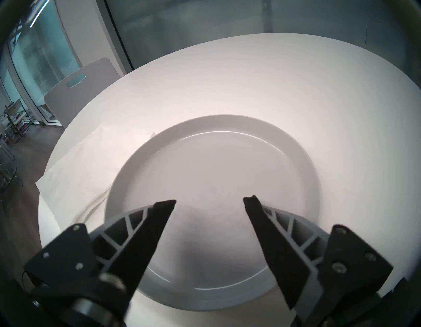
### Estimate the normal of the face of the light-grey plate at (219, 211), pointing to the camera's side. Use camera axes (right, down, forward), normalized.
(-0.20, -0.64, -0.74)

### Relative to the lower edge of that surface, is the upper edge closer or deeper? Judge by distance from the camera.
deeper

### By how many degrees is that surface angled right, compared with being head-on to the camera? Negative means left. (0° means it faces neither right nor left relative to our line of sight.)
-10

